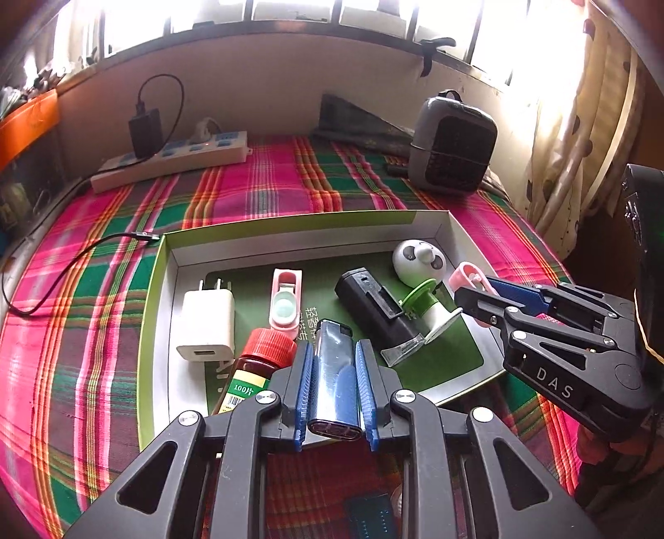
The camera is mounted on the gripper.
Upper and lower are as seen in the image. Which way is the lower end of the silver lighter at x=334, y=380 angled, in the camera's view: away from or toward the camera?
toward
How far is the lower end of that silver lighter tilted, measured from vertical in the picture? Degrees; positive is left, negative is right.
0
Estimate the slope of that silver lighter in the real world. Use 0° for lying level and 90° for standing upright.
23°
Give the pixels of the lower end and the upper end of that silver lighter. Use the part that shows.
x=334, y=441 and x=334, y=319
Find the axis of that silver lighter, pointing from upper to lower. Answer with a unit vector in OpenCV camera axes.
[0.00, 0.41, -0.91]
